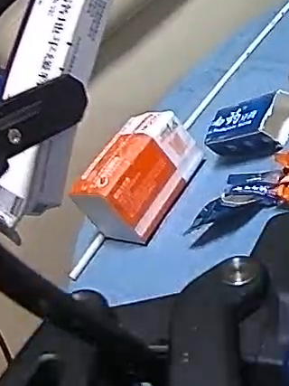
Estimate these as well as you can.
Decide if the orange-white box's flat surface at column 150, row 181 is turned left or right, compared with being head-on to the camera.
Right
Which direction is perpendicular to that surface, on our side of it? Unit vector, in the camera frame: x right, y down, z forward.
(0.54, -0.02, -0.84)
